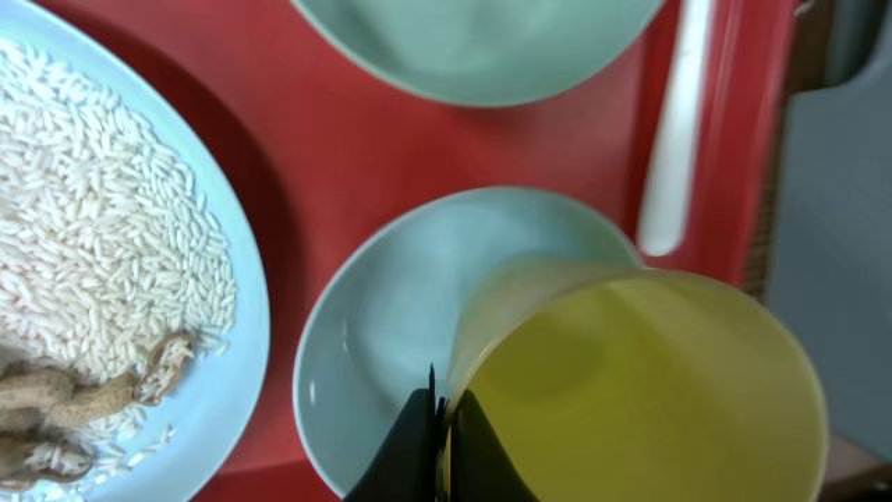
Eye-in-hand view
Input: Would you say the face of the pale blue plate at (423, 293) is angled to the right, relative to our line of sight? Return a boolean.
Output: true
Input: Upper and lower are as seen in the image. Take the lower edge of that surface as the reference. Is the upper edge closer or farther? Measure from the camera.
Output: closer
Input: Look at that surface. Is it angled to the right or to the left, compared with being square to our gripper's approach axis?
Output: right
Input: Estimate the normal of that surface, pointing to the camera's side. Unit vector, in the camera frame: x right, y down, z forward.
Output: [0.25, 0.29, -0.92]
